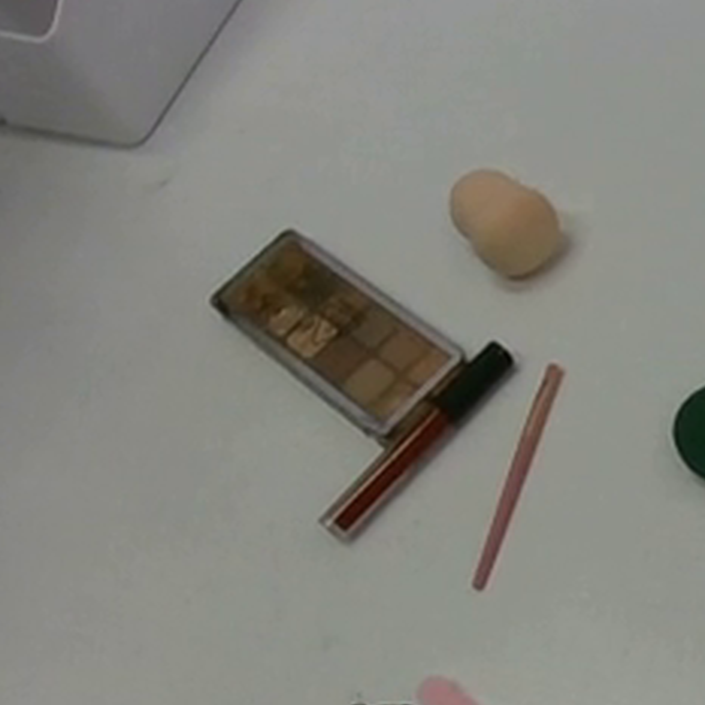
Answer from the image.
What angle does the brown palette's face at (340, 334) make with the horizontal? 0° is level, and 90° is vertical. 1 deg
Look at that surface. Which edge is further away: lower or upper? upper
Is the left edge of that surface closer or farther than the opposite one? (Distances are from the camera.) farther
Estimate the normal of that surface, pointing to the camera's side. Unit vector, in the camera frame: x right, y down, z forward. [-0.43, -0.54, -0.73]
